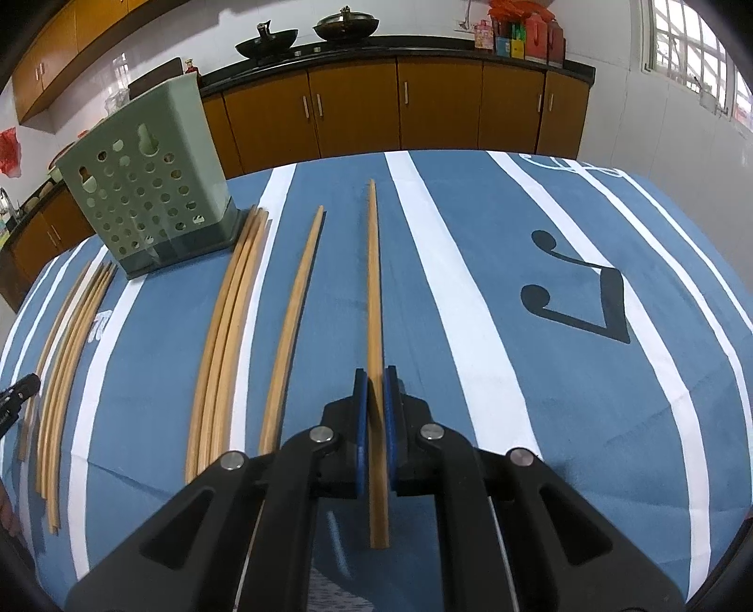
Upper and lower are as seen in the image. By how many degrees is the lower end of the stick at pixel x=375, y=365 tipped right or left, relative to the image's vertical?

right by 1 degree

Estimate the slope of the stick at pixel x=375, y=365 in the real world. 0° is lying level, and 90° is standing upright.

0 degrees

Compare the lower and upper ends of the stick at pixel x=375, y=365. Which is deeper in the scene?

the upper end

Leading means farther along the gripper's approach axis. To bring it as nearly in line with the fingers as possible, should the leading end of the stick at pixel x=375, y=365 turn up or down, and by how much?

turn it down by 36 degrees

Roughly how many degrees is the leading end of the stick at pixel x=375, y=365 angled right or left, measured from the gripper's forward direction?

left by 1 degree

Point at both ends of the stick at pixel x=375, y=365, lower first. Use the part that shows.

x=379, y=548 and x=372, y=180

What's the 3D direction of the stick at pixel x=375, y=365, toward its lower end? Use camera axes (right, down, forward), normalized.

[0.02, 0.78, -0.63]

